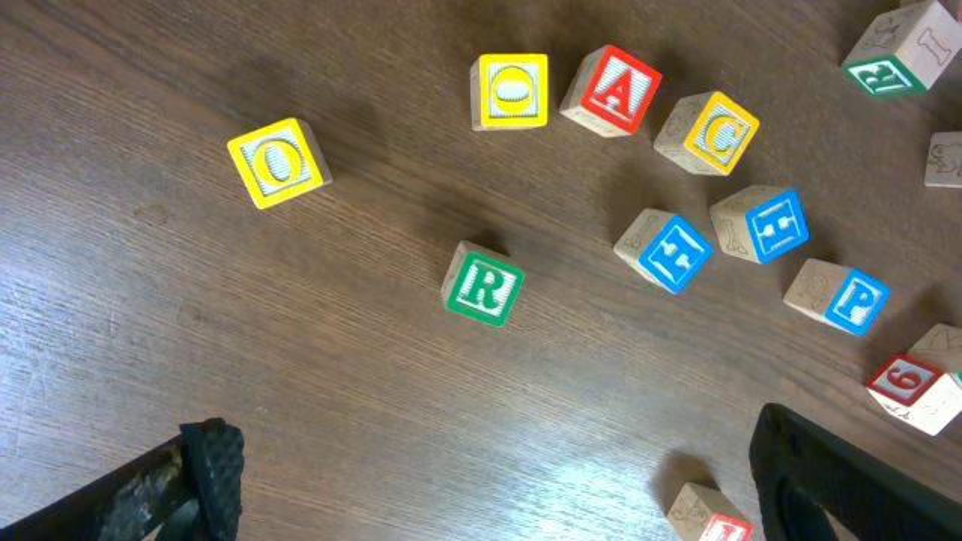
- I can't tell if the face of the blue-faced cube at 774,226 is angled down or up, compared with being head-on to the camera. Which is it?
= Down
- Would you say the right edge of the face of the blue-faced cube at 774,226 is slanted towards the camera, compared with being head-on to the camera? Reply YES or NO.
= NO
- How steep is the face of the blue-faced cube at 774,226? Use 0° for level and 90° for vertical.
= 0°
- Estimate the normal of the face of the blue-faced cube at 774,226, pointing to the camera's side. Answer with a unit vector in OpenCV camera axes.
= x=0.15, y=0.23, z=-0.96
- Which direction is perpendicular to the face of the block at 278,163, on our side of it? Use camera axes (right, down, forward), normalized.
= x=0.15, y=0.21, z=-0.97
